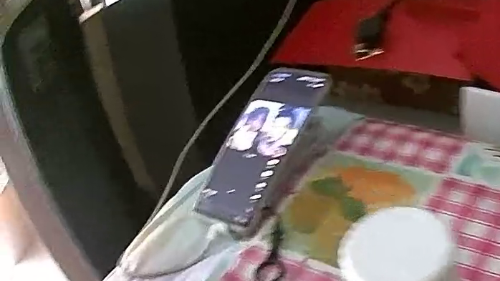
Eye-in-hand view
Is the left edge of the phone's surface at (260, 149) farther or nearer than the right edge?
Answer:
Farther.
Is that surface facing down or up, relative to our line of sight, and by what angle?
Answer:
Up by 36 degrees.
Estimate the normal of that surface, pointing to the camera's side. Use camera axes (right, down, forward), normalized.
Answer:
[-0.44, -0.55, -0.71]
